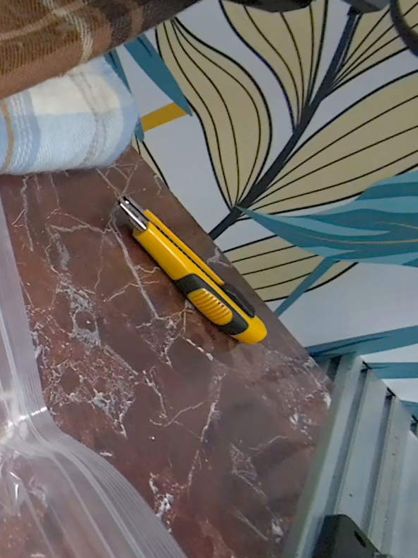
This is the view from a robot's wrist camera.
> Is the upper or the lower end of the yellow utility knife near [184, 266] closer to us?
The upper end.
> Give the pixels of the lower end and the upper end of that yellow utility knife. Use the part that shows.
[257, 342] and [119, 200]
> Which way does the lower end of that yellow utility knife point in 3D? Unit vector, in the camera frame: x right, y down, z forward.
(0.58, 0.75, 0.33)
